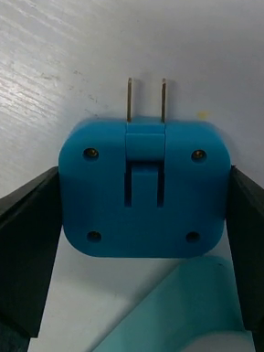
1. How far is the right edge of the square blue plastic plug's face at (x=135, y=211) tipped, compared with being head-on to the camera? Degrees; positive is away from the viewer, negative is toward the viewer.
-2
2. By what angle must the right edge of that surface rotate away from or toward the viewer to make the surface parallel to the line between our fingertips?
Turn it toward the viewer by 2 degrees
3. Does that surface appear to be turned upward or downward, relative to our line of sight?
Down
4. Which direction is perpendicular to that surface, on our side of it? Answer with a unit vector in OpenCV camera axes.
x=-0.05, y=0.46, z=-0.89
